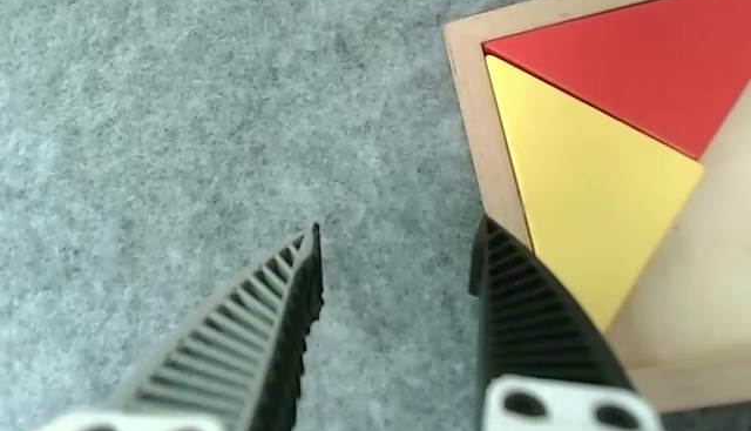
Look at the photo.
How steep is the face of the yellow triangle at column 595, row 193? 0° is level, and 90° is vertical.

3°

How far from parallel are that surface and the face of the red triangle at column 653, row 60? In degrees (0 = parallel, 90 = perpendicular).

3°

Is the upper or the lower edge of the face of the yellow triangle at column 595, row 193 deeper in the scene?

the upper edge

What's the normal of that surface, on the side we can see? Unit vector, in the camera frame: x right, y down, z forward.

(-0.24, -0.13, -0.96)

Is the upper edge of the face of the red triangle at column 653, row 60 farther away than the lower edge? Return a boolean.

true

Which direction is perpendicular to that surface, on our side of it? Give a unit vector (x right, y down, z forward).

(-0.20, -0.16, -0.97)

